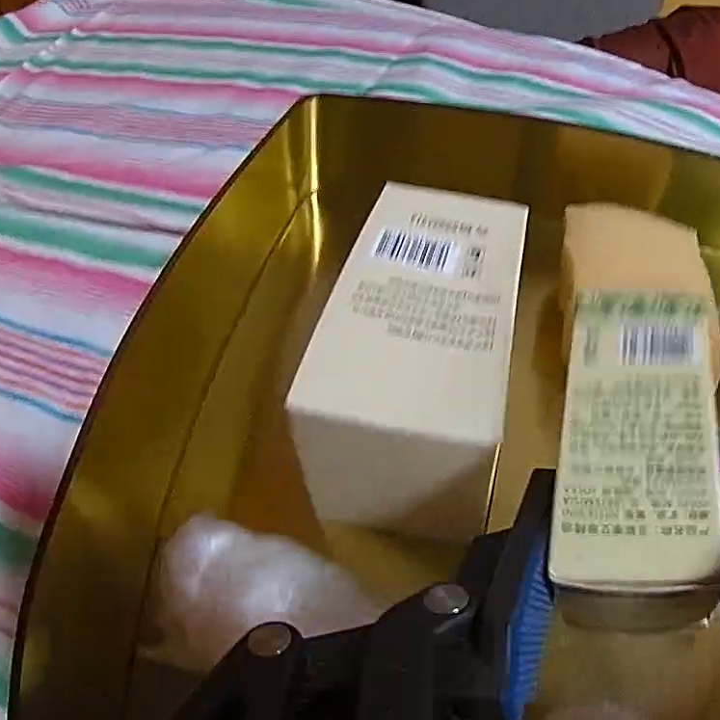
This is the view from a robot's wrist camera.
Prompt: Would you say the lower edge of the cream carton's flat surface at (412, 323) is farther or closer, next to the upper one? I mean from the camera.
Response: closer

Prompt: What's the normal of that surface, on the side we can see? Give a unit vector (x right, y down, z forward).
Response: (-0.03, -0.66, -0.75)

